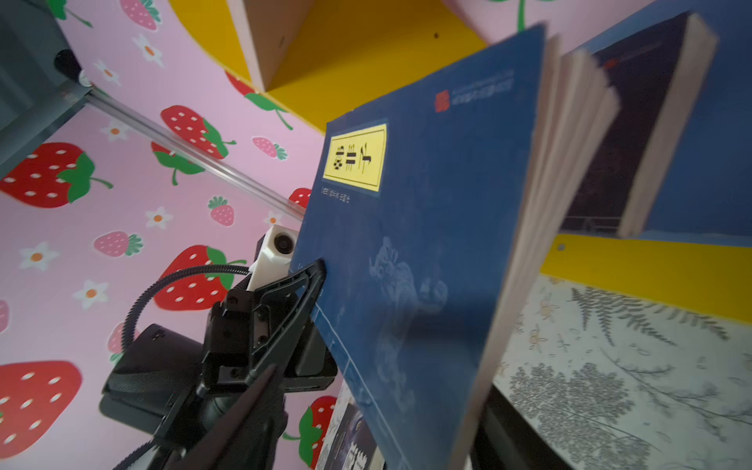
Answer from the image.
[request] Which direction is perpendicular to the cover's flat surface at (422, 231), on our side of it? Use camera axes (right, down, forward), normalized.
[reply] x=-0.85, y=-0.17, z=-0.50
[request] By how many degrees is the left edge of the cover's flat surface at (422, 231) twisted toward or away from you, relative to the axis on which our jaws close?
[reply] 59 degrees away from me
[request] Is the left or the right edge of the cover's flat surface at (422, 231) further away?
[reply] The left edge
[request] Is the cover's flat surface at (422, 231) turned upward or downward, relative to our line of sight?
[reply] Upward
